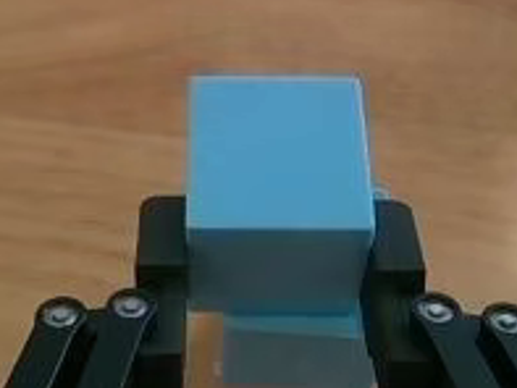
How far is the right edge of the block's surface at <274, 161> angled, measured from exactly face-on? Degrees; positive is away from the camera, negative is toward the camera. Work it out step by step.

Normal (right, down, forward): (0.02, -0.60, -0.80)
Result: 2

